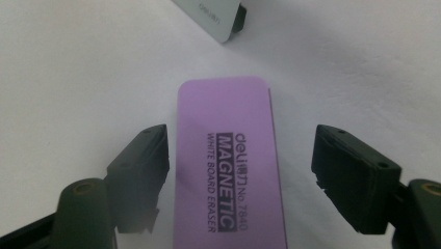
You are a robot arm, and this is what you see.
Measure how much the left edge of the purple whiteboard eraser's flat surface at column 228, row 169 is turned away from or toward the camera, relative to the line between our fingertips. 4° away.
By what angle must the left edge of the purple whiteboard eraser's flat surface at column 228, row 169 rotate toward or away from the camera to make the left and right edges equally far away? Turn it 1° toward the camera.
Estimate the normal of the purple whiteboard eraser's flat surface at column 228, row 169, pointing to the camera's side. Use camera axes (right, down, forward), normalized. (-0.05, -0.32, -0.95)
